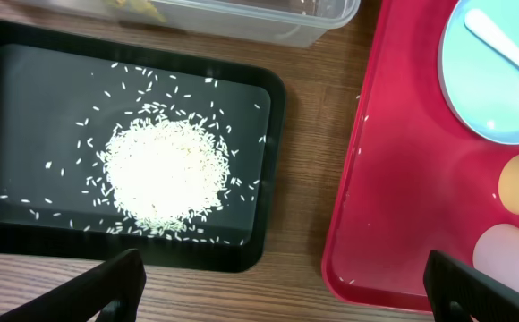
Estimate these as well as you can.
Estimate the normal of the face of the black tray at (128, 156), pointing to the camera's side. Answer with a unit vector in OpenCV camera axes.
[0.04, 0.11, -0.99]
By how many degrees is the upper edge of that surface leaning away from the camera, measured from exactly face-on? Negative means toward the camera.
-6
